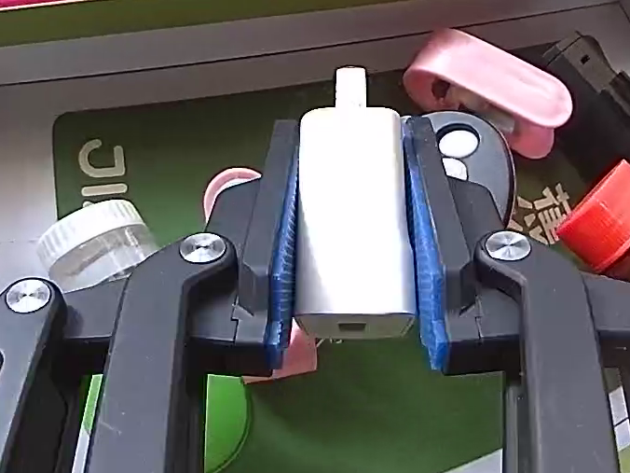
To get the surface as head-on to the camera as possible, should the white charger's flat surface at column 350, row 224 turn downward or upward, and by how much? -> Turn it 17 degrees down.
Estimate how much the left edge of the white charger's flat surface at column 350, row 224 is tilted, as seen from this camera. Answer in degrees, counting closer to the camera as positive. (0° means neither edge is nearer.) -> -3
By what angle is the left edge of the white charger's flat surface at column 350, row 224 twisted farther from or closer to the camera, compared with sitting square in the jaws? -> 4 degrees farther.
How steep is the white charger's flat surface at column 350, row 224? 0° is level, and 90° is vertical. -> 14 degrees.
